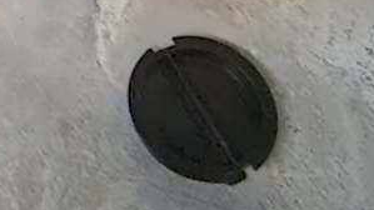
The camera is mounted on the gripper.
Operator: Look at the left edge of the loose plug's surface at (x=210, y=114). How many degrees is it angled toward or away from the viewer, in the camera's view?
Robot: toward the viewer by 13 deg
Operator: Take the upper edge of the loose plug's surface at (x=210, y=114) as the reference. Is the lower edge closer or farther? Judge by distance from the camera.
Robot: closer
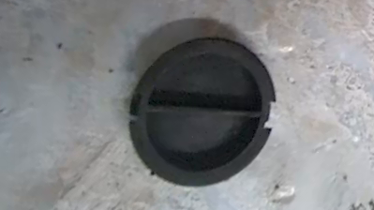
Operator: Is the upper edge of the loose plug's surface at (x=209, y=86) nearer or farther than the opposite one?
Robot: nearer
